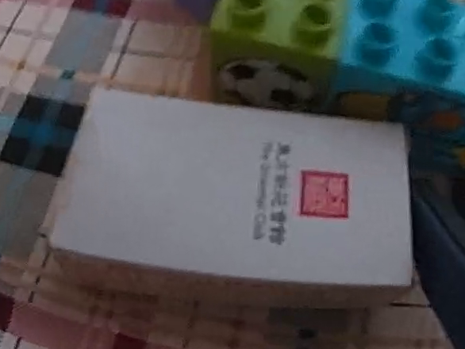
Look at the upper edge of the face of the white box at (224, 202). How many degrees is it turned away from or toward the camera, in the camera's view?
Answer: Away by 19 deg
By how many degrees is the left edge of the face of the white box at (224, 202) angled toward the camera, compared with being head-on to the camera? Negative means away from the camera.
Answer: 3
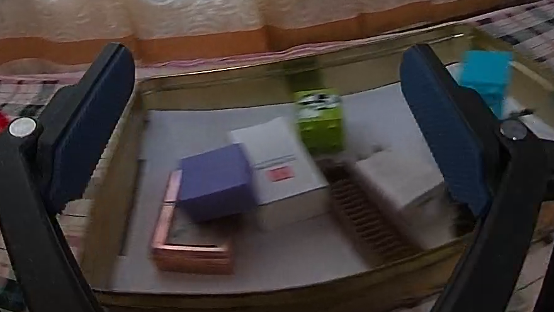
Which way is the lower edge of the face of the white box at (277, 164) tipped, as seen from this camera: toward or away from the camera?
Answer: Toward
